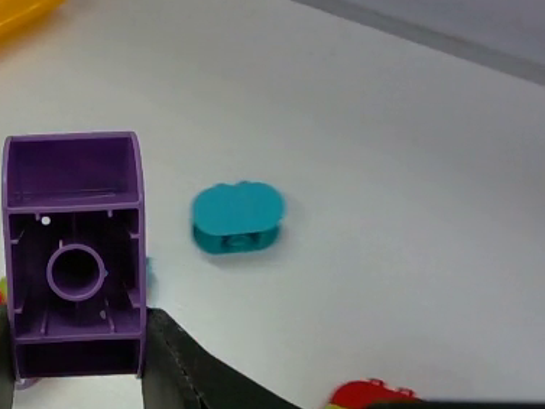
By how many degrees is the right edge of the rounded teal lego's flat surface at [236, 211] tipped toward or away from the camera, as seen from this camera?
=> away from the camera by 3°
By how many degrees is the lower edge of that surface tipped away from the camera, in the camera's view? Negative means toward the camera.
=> -29
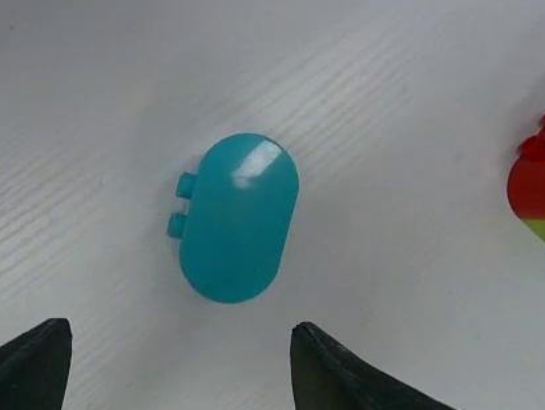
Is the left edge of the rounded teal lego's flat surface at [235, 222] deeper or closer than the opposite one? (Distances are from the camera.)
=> closer
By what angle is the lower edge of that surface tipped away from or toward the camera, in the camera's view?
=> away from the camera by 2°
